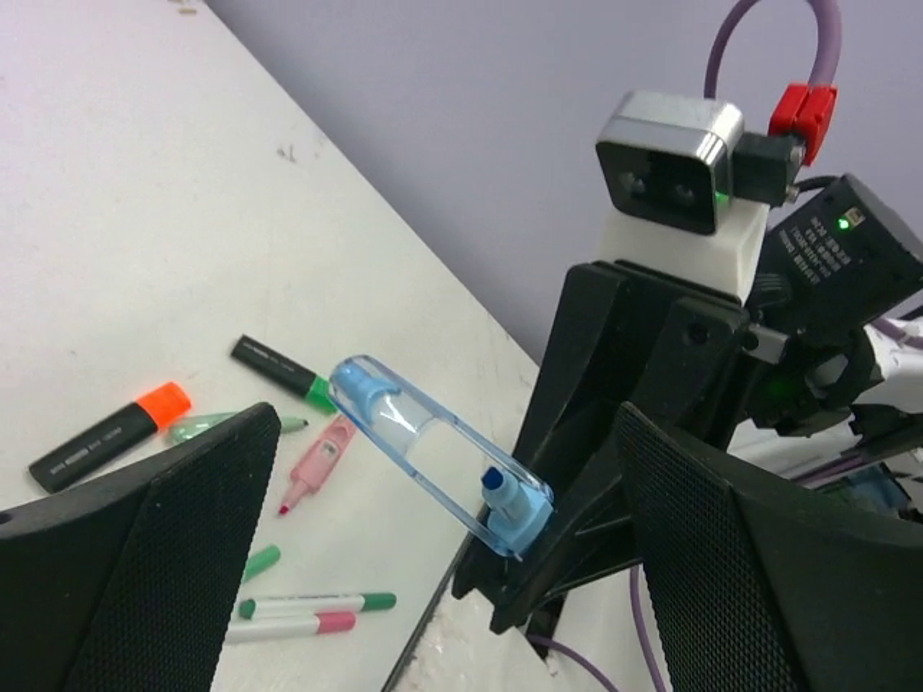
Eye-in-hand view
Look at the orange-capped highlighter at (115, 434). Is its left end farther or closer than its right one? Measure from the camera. closer
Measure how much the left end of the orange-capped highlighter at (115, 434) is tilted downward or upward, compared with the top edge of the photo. 31 degrees downward
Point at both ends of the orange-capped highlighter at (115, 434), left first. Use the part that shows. (37, 482) and (183, 393)
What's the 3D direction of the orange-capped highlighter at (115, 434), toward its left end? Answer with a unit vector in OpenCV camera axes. x=-0.45, y=0.44, z=-0.78
